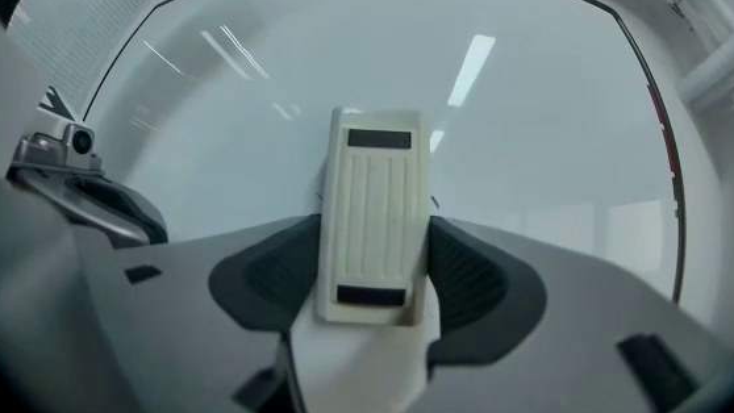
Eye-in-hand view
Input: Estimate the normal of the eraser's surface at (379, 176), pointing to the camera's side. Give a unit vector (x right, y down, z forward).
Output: x=-0.05, y=0.08, z=-1.00
